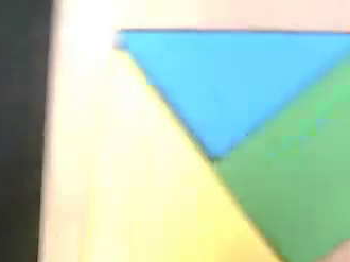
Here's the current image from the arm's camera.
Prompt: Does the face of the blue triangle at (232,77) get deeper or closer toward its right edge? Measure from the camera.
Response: Deeper

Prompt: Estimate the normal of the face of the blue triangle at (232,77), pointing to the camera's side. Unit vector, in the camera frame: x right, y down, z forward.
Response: x=0.31, y=0.18, z=-0.93

